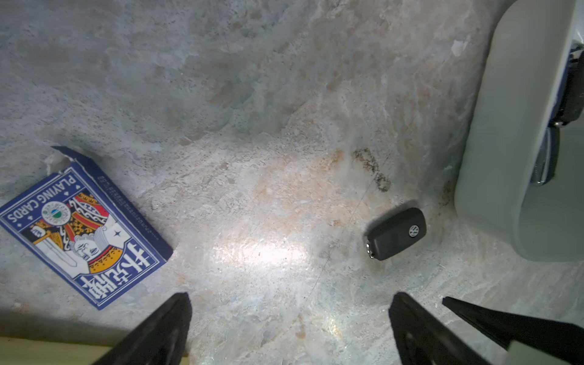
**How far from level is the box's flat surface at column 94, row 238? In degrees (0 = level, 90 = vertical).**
1°

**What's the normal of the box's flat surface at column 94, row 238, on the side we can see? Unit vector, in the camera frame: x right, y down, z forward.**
(0.26, 0.18, -0.95)

